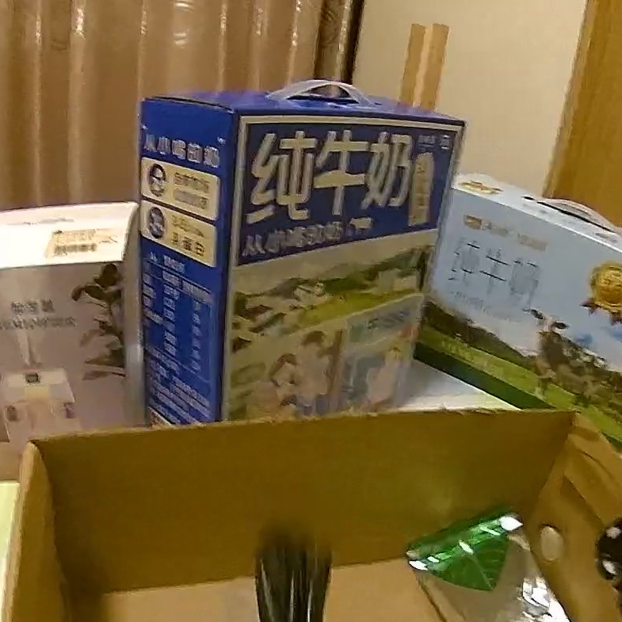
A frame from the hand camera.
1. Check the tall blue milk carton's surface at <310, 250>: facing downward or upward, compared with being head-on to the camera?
down
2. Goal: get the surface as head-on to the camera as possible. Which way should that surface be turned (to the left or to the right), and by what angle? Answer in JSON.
{"turn": "left", "degrees": 47}
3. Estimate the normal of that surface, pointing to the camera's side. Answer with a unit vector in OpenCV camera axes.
x=0.70, y=0.37, z=-0.61
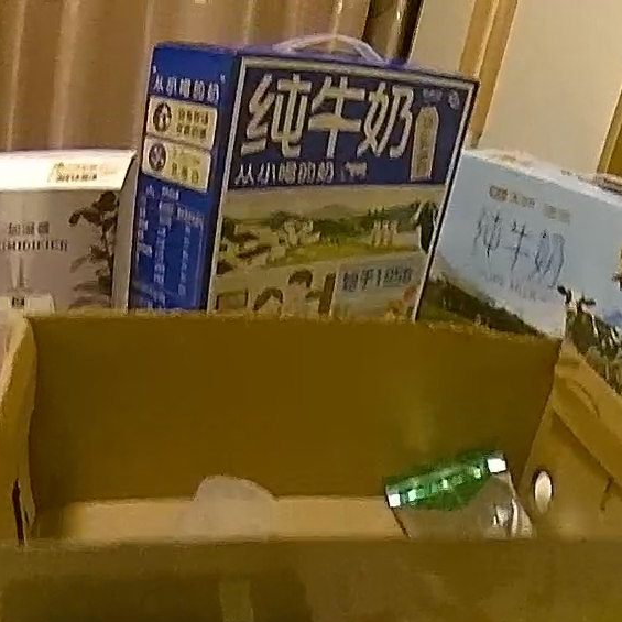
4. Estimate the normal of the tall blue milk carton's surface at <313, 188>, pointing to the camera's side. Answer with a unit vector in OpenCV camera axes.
x=0.65, y=0.34, z=-0.68
